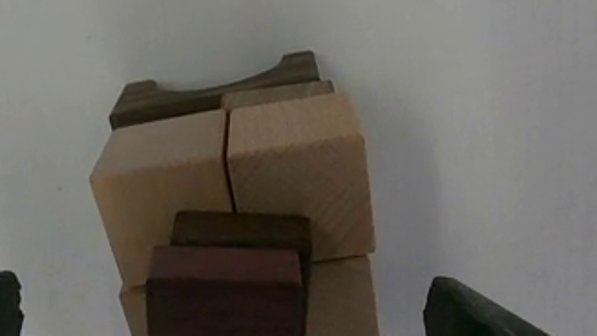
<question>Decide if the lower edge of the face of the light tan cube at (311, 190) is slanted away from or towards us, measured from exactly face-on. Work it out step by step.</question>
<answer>Normal (right, down, forward): x=0.06, y=0.39, z=-0.92
Result: Away from us</answer>
